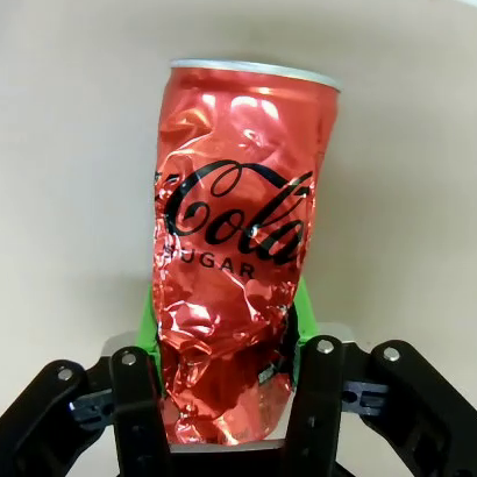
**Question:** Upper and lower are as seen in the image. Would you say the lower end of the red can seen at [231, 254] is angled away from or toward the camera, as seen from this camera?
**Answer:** away

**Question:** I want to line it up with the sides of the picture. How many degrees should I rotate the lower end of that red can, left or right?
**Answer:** turn it 4 deg right

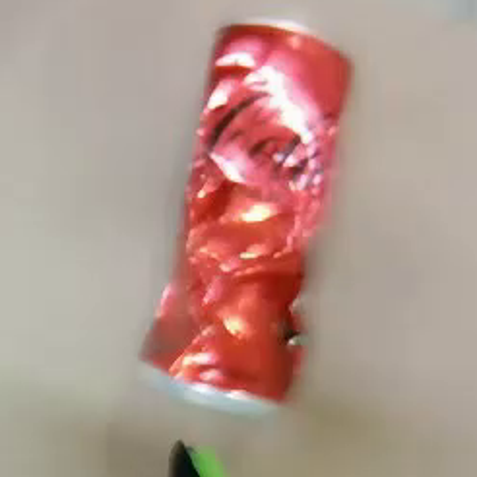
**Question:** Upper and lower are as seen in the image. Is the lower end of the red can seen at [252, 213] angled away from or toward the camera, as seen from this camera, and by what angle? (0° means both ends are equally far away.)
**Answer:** 6 deg toward

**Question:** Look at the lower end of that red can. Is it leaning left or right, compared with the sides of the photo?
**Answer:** left

